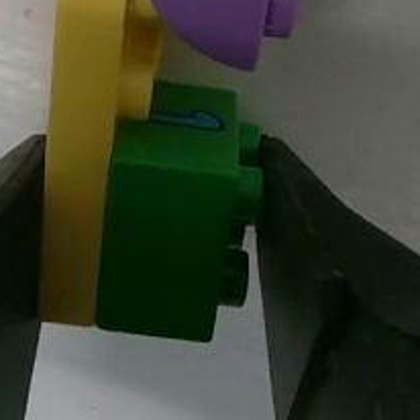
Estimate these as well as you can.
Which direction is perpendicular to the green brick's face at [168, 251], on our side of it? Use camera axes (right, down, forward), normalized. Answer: x=-0.01, y=0.50, z=-0.87
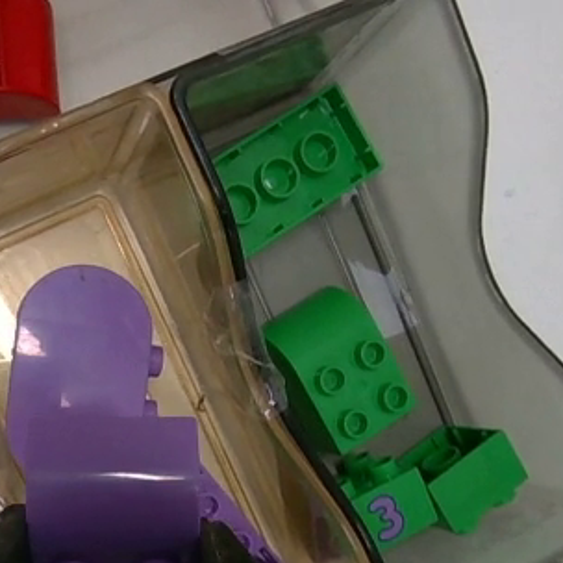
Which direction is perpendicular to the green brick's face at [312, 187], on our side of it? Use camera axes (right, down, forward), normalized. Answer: x=0.35, y=-0.09, z=-0.93
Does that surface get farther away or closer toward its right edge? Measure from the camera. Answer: farther away
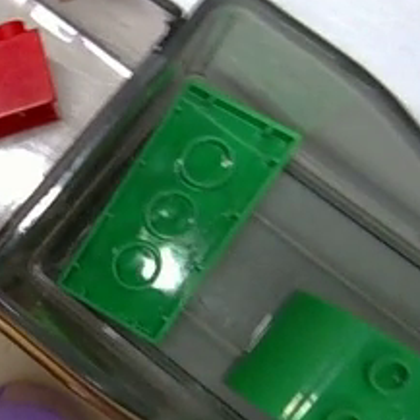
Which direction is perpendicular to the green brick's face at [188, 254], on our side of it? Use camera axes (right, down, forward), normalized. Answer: x=0.17, y=-0.05, z=-0.98
